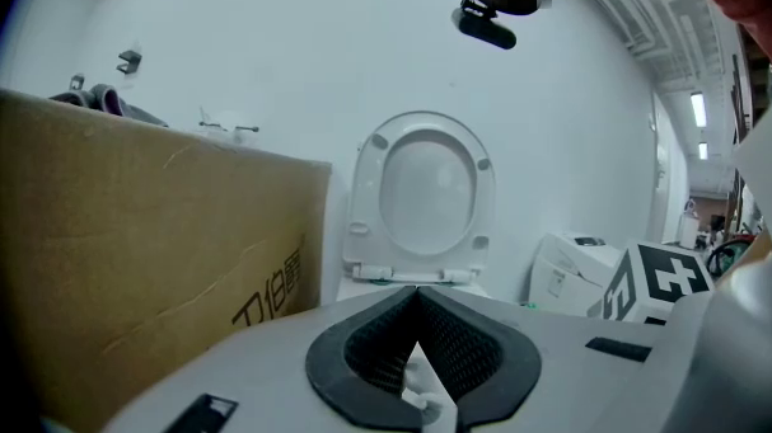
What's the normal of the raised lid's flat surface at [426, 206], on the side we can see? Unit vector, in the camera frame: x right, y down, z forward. (0.07, 0.06, -1.00)
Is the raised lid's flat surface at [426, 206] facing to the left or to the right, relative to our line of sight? right
